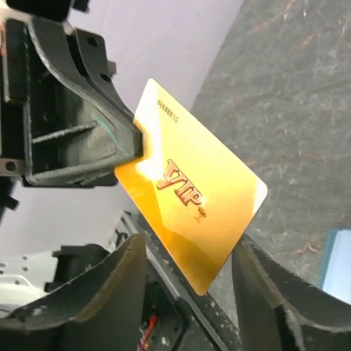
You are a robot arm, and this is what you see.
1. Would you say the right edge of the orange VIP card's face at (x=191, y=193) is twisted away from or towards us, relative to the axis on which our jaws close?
towards
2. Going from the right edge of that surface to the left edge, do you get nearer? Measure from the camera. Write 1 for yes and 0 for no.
0
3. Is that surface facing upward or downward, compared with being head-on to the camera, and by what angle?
up by 4 deg
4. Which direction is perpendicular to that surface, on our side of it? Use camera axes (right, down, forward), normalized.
(-0.73, -0.09, -0.67)
